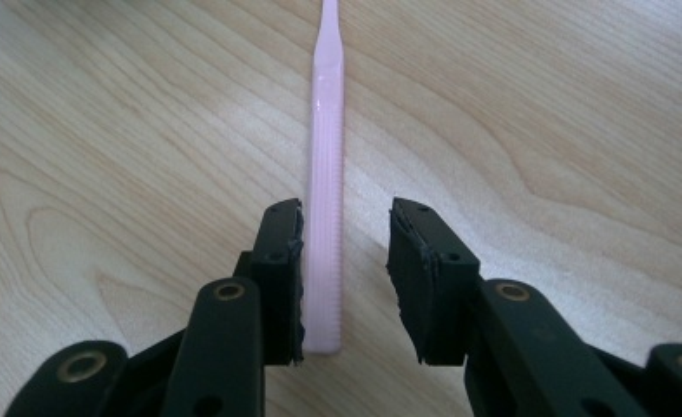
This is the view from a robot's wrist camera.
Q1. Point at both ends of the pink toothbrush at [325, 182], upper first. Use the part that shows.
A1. [330, 0] and [320, 353]

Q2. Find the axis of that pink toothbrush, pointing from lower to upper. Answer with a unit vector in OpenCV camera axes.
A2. (0.02, -0.97, 0.23)

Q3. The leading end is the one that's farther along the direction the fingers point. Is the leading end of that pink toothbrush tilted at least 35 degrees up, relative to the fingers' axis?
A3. Yep

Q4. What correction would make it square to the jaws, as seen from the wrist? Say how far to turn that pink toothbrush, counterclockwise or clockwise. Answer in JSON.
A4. {"turn": "counterclockwise", "degrees": 2}

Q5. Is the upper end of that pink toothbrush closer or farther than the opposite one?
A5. Farther

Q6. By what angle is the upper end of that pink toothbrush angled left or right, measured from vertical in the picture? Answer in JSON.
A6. {"direction": "right", "degrees": 2}

